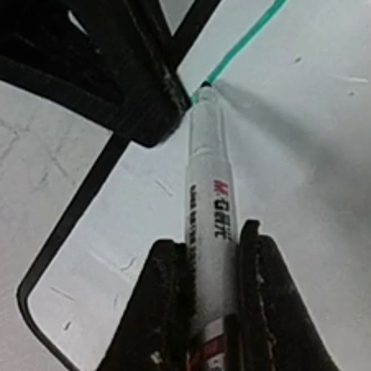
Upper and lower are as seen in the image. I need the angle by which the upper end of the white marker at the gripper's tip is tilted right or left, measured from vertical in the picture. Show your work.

Ends: upper (x=206, y=84); lower (x=216, y=370)
Result: Left by 2 degrees.

